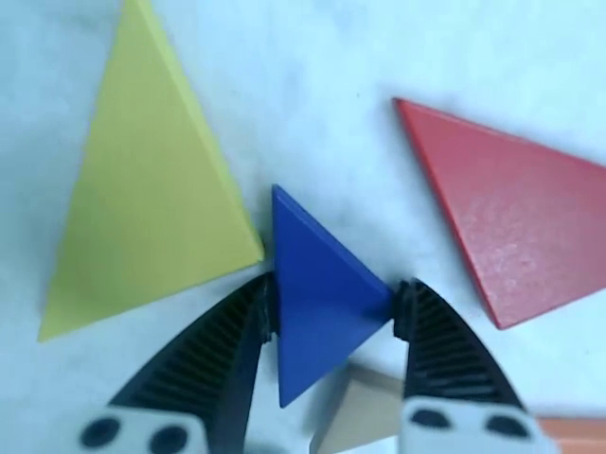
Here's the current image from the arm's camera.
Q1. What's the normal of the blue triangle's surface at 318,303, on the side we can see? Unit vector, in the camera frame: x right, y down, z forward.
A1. x=-0.05, y=0.34, z=-0.94

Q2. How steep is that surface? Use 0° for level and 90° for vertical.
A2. 1°

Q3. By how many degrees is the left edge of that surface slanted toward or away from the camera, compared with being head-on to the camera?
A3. 1° away from the camera

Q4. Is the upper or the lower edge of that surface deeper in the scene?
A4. the lower edge

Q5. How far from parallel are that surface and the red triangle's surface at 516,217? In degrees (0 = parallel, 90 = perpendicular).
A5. 1°

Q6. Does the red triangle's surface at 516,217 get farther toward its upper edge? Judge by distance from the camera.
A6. no

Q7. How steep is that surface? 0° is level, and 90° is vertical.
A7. 2°

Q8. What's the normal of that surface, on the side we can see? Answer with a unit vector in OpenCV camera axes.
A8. x=-0.07, y=0.32, z=-0.94

